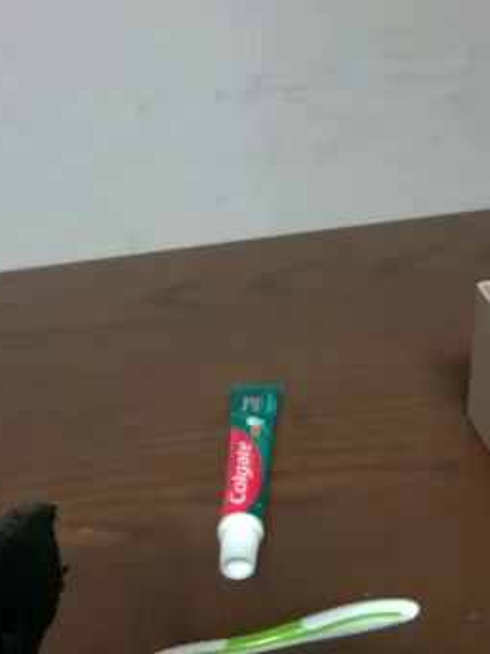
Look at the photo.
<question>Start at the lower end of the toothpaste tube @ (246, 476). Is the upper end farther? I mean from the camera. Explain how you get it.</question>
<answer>Ends: upper (254, 382); lower (237, 579)
Axis, lower to upper (right, down, forward): [0.06, -0.49, 0.87]
Result: yes</answer>
